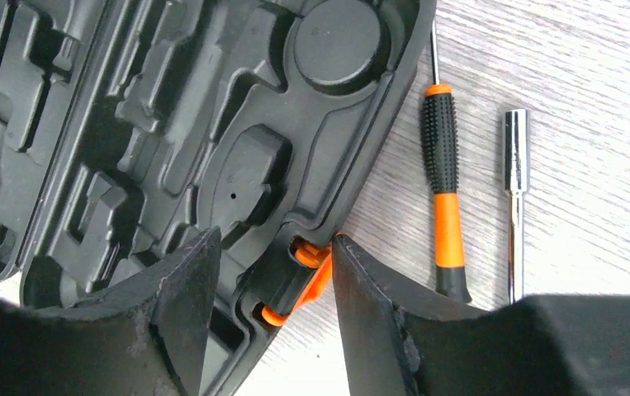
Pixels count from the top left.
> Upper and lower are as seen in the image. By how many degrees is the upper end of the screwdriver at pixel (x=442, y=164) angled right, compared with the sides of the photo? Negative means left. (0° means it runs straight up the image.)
-4
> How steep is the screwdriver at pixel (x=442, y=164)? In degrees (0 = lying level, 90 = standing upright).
4°.
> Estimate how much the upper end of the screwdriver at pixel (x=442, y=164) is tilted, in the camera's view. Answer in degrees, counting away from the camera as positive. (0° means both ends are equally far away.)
4
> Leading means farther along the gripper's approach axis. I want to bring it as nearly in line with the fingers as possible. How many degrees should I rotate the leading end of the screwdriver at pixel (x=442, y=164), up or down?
Turn it 39° down.
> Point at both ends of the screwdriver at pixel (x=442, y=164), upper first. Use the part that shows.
(x=431, y=22) and (x=451, y=301)
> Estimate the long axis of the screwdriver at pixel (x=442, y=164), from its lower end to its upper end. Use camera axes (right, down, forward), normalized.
x=-0.07, y=-1.00, z=0.00
